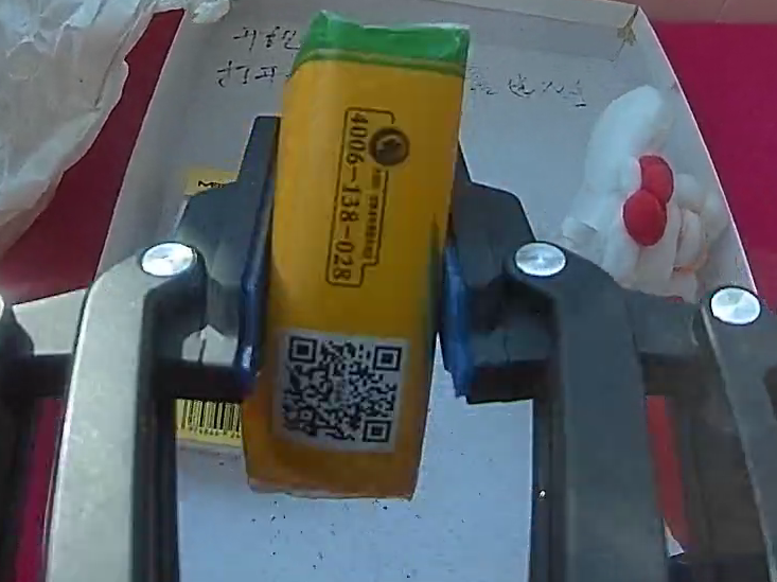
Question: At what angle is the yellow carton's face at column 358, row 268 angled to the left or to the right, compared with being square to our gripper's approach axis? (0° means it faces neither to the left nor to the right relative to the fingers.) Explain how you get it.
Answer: Normal (right, down, forward): x=0.11, y=0.15, z=-0.98
Fingers: x=-0.06, y=-0.69, z=0.72
Result: To the right by 3°.

